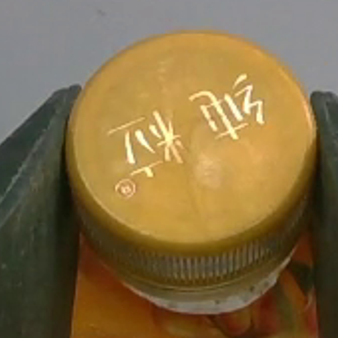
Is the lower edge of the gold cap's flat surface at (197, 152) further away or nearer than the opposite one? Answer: nearer
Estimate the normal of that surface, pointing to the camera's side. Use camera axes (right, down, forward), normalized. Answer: [-0.01, -0.41, -0.91]
